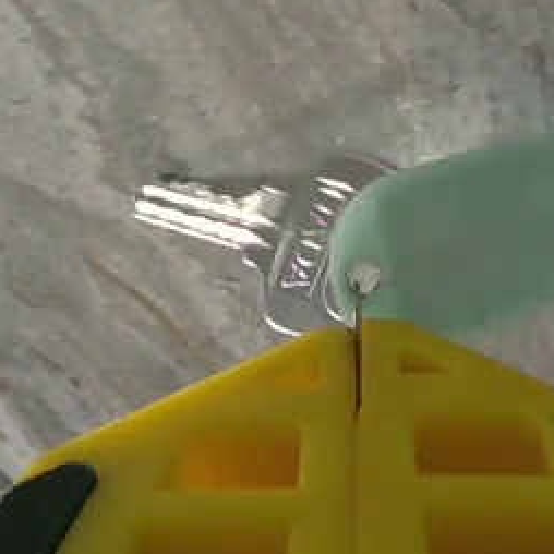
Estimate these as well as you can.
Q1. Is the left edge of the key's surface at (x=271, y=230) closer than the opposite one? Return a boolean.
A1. False

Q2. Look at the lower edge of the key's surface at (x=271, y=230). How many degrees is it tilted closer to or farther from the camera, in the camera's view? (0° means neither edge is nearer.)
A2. 41 degrees farther from the camera

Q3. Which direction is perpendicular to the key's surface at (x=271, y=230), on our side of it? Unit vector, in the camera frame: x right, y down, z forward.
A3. (-0.31, 0.66, -0.69)

